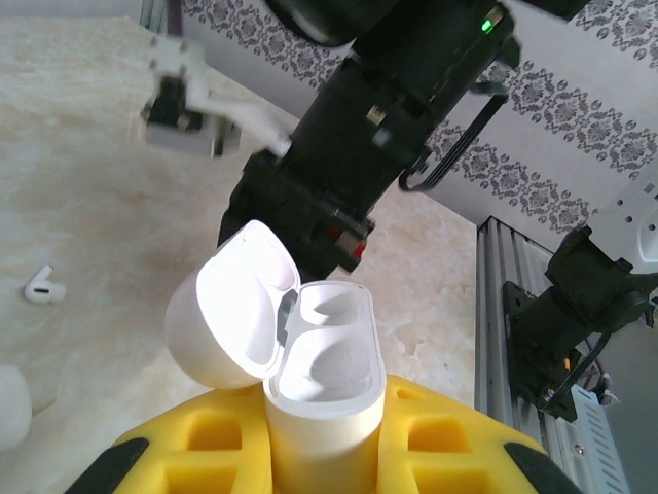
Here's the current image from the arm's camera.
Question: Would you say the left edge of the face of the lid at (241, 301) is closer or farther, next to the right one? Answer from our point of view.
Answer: Closer.

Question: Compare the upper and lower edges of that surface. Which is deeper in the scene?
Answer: Upper.

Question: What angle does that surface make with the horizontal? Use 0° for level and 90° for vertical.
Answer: 35 degrees.

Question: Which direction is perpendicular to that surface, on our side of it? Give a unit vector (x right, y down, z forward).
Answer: x=0.84, y=-0.51, z=-0.19

